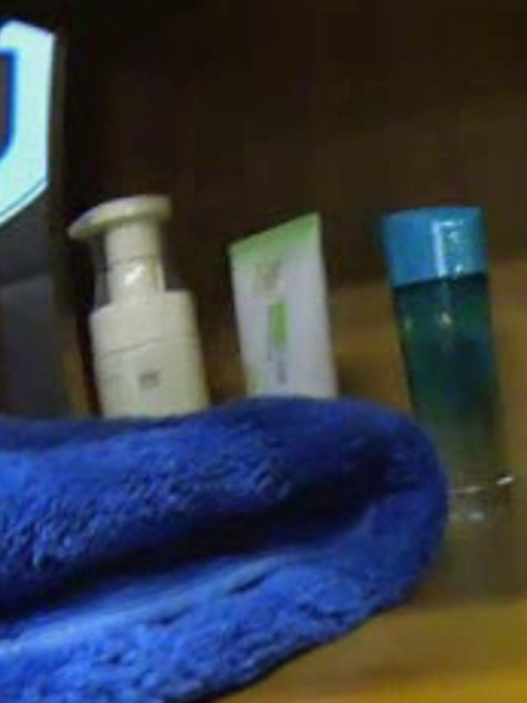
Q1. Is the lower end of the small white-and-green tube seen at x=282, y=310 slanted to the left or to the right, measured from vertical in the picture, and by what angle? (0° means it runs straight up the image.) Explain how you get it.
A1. Ends: lower x=294, y=402; upper x=272, y=218
Result: 7° right.

